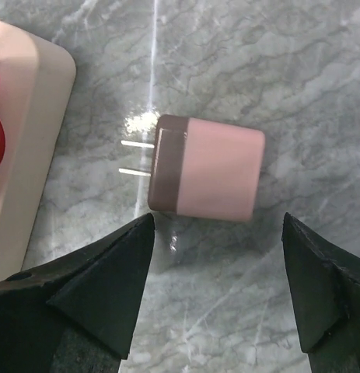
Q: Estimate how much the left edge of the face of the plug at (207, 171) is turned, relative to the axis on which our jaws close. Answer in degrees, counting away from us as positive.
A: -3
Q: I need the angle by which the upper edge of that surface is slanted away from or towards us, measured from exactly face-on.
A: Towards by 7°
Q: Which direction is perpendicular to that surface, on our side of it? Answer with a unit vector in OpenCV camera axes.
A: [-0.11, 0.16, -0.98]
